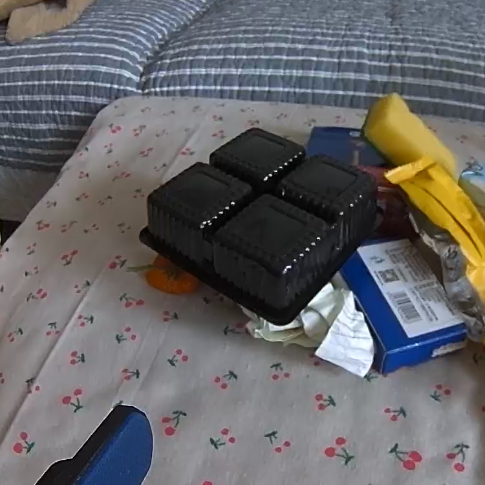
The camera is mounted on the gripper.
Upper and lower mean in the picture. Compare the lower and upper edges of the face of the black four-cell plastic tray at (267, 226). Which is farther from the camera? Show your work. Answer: Normal (right, down, forward): x=-0.06, y=-0.71, z=-0.70
Result: upper
